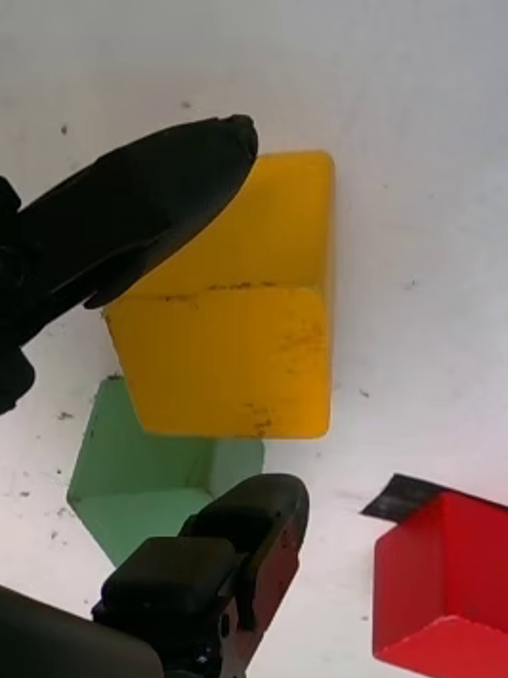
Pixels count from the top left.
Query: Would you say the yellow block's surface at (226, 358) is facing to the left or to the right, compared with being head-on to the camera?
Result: left
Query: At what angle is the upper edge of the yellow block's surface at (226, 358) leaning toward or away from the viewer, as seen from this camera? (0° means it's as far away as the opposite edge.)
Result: 43° toward
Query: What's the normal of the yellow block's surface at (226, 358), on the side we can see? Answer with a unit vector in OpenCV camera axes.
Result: [-0.15, 0.66, -0.74]
